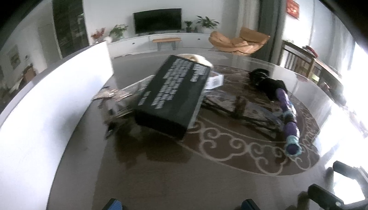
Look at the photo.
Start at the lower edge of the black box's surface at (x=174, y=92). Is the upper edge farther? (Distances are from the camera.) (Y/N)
Y

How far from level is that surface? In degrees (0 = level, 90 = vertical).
22 degrees

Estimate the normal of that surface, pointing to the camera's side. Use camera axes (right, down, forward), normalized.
x=0.17, y=-0.58, z=-0.79

